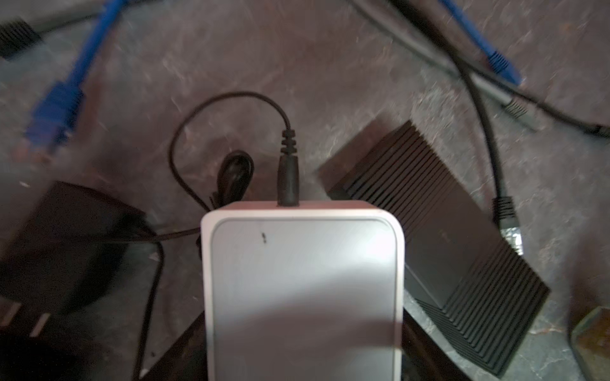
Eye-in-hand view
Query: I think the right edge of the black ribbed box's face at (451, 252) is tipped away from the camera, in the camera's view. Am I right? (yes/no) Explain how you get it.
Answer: Normal (right, down, forward): (0.18, -0.15, -0.97)
Result: yes
